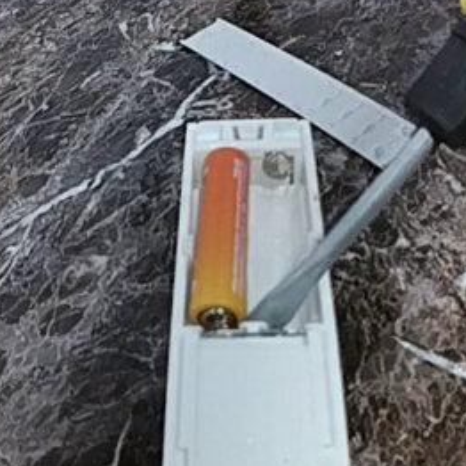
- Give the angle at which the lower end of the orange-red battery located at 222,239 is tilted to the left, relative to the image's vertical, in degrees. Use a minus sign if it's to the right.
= 4
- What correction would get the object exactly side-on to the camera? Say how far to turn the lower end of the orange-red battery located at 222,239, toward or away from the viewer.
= turn it 41 degrees away from the viewer
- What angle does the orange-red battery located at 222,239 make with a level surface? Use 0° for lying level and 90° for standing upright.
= 3 degrees
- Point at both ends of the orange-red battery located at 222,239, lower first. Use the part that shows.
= 215,330 and 229,148
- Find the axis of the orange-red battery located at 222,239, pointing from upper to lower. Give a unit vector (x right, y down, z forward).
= (-0.05, 0.75, -0.65)
